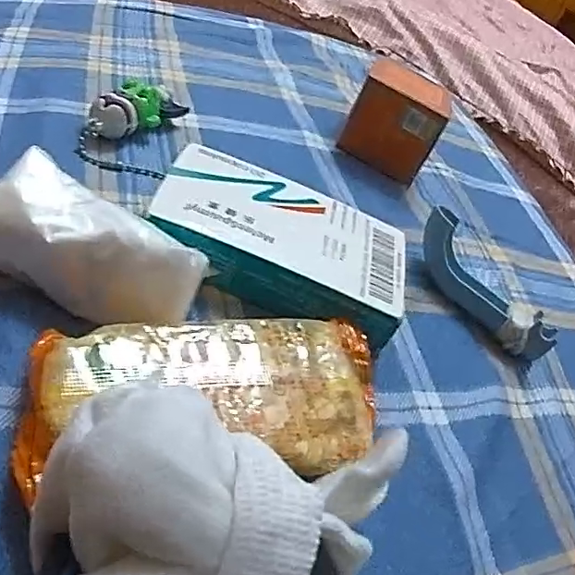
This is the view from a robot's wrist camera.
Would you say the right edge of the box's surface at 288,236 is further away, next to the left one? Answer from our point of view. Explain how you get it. Normal (right, down, forward): [0.37, -0.64, -0.68]
Result: Yes.
